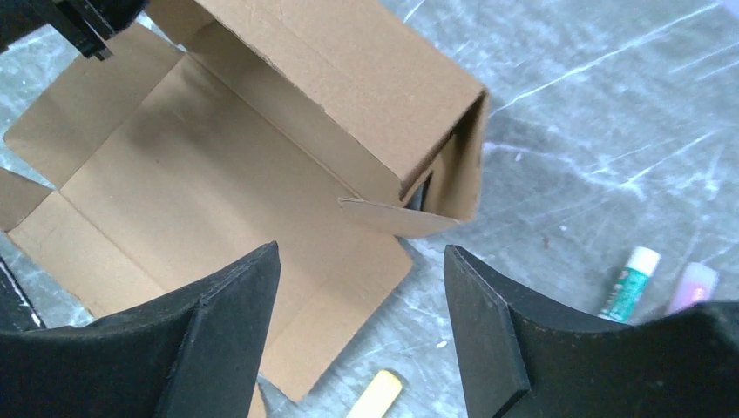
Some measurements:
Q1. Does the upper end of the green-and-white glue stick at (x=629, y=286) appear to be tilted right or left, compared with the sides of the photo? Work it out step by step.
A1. Ends: upper (x=648, y=249); lower (x=610, y=322)
Result: Right

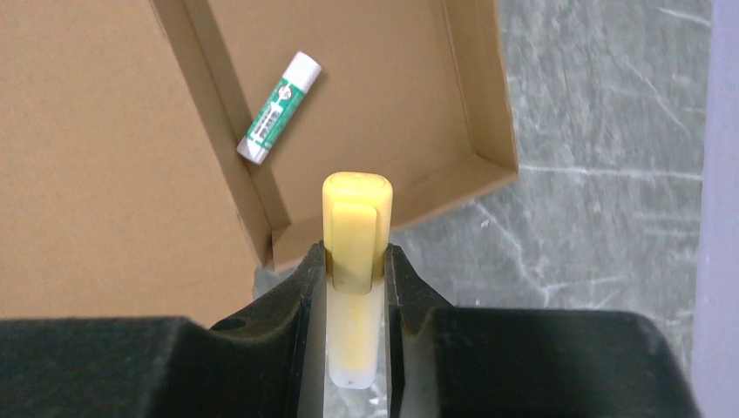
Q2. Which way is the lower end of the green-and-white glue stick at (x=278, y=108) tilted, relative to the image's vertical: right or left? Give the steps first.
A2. Ends: lower (x=247, y=158); upper (x=310, y=57)
Result: Left

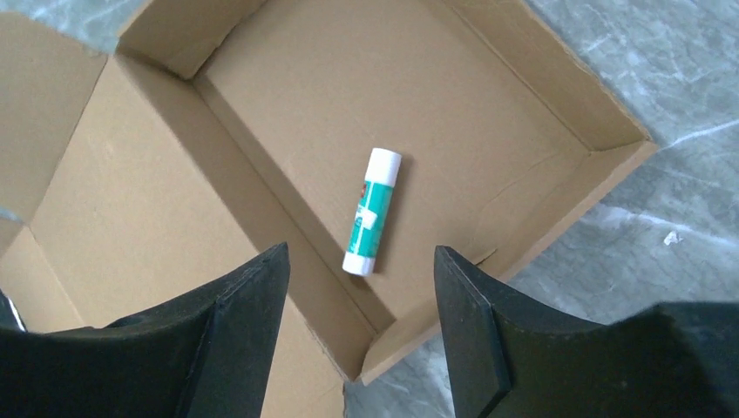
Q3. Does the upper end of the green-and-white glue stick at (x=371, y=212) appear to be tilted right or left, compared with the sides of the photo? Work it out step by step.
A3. Ends: upper (x=388, y=150); lower (x=354, y=274)
Result: Right

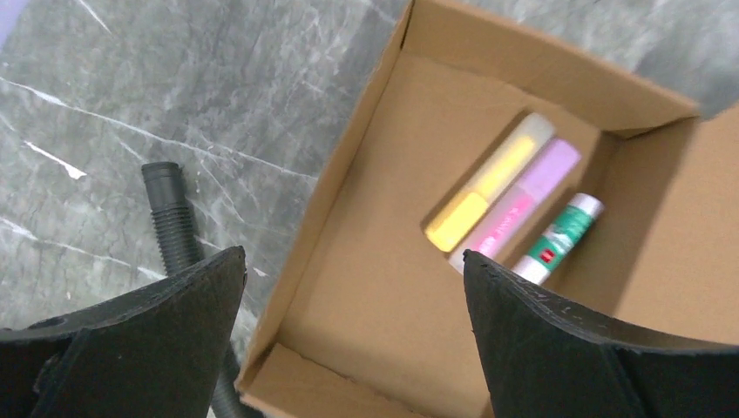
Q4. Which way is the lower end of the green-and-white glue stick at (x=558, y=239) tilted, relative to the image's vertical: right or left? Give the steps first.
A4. Ends: lower (x=525, y=280); upper (x=593, y=196)
Result: Left

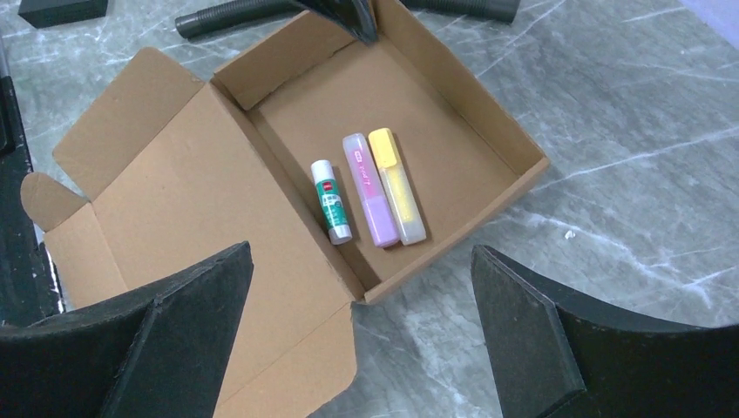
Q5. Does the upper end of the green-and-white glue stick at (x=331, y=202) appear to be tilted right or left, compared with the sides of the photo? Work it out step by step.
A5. Ends: upper (x=318, y=160); lower (x=343, y=243)
Result: Left

